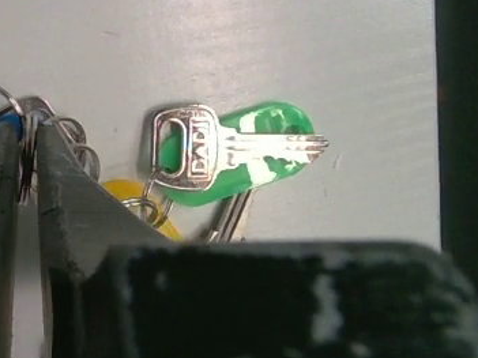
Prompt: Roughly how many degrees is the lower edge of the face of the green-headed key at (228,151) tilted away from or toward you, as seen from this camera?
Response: 16° away

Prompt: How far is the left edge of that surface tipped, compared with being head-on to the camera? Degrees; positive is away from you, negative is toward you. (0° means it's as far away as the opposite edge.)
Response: -28

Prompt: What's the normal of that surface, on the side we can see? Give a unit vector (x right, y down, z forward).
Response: (0.47, 0.28, -0.84)

